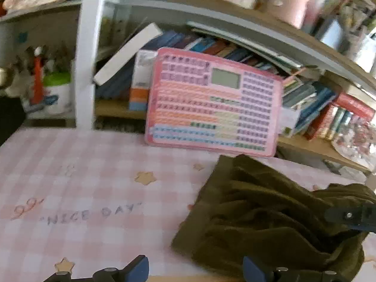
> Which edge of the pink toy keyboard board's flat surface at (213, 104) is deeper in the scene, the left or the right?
the right edge
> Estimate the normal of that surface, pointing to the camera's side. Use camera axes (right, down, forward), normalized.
(0.25, 0.06, -0.97)
